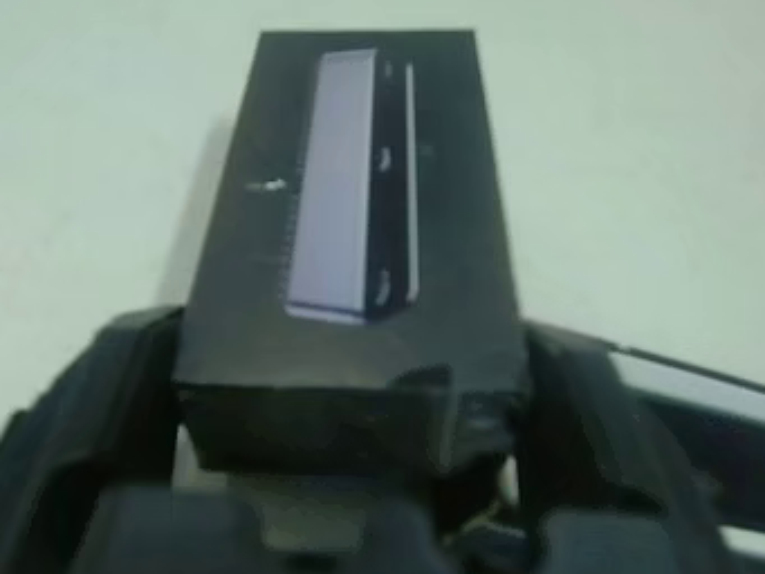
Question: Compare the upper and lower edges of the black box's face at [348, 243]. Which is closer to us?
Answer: lower

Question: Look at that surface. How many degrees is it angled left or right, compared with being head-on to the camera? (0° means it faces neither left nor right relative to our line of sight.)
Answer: 0°

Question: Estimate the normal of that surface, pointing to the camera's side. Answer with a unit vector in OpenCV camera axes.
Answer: (0.04, -0.70, -0.71)

